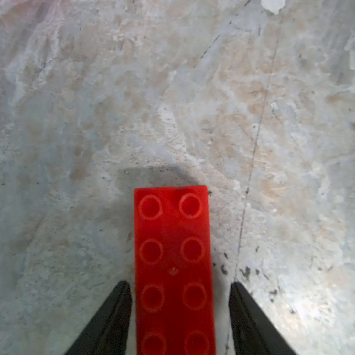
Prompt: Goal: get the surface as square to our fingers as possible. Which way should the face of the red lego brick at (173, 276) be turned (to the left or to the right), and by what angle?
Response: turn it to the left by 1 degree

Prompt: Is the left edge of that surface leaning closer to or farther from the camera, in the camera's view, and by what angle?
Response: farther from the camera by 1 degree

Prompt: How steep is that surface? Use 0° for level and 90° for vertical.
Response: 3 degrees

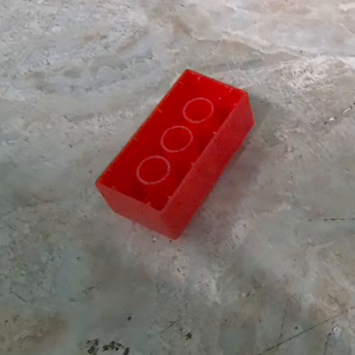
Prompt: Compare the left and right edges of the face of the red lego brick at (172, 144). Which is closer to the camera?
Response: the right edge

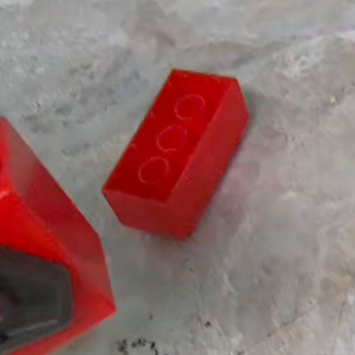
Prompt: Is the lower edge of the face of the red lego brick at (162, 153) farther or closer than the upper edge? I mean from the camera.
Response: closer

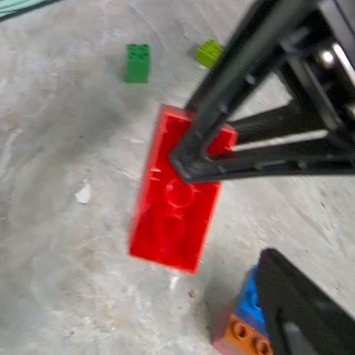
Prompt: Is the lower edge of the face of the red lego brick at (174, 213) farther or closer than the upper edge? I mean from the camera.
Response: farther

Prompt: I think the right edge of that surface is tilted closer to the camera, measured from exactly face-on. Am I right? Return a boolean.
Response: false

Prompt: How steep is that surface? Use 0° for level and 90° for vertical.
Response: 47 degrees

